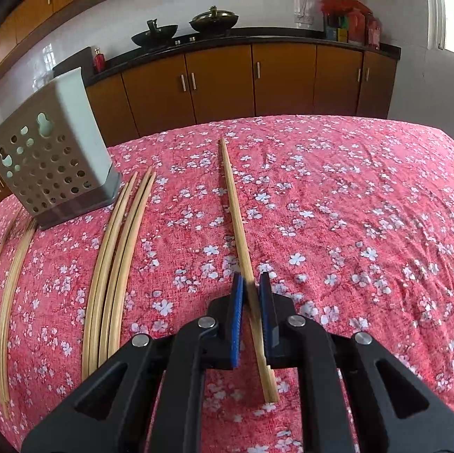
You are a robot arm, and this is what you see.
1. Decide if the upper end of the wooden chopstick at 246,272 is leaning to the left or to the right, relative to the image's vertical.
To the left
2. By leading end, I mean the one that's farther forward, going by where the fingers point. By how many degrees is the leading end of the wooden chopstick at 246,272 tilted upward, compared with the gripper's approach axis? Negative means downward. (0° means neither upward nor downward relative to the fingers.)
35
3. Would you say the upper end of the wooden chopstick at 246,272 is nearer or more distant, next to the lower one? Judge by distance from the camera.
More distant
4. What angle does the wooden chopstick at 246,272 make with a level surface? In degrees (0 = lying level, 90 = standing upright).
1 deg
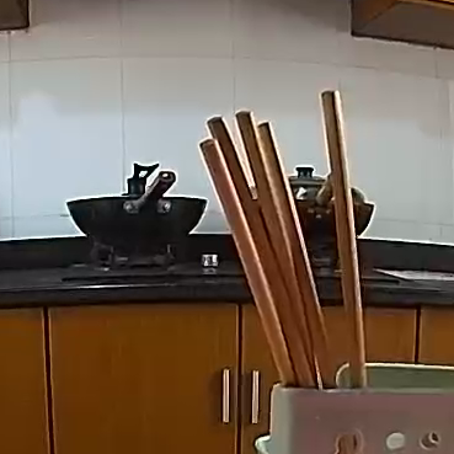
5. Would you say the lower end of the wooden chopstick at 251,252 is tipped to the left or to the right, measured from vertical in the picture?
To the right
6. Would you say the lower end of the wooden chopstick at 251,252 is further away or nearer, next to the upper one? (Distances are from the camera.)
Further away
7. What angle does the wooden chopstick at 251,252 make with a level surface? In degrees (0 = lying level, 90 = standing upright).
70 deg
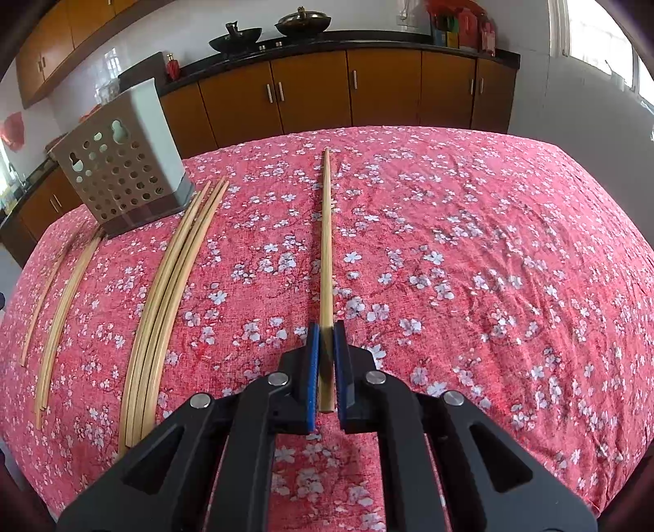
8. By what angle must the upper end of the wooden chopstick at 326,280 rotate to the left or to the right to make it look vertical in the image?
0 deg
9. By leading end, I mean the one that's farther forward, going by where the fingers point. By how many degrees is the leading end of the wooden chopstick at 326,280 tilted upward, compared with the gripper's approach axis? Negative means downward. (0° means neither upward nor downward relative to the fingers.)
33
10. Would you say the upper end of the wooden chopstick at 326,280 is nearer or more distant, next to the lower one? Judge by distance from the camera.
More distant
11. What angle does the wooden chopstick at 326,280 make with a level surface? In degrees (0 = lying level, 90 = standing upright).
2 deg
